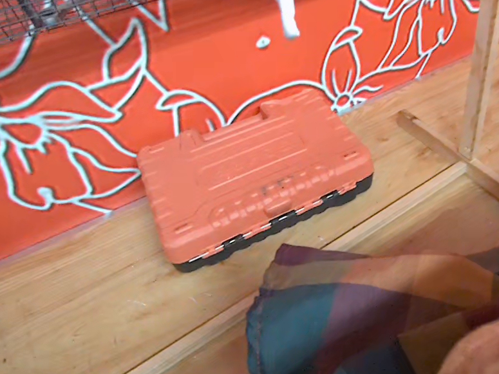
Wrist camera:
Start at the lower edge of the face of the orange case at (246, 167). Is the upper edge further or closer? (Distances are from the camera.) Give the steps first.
Normal (right, down, forward): x=-0.21, y=-0.72, z=-0.66
Result: further

